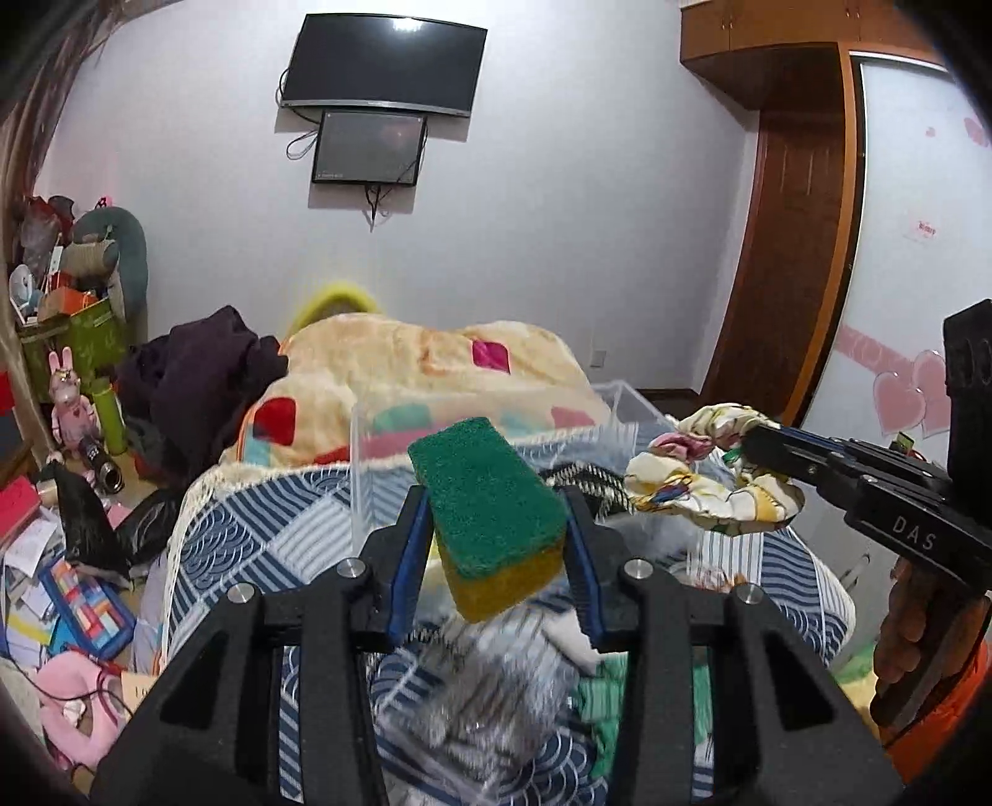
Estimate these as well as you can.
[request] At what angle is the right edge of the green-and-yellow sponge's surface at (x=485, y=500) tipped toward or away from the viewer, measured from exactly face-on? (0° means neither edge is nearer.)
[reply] toward by 5 degrees
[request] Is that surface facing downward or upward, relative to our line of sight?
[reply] up
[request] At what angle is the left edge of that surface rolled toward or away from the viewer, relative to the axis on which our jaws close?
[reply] away by 4 degrees
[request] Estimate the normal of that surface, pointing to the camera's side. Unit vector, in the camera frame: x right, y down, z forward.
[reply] x=-0.05, y=-0.83, z=-0.56
